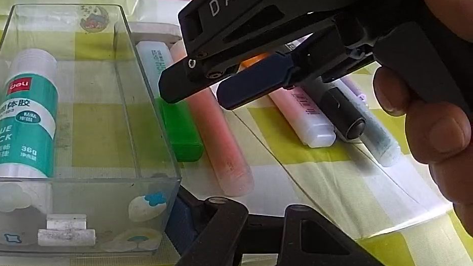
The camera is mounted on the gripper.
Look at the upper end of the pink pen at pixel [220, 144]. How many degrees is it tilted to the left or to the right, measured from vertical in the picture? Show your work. Ends: upper [196, 92]; lower [242, 196]
Result: 24° left
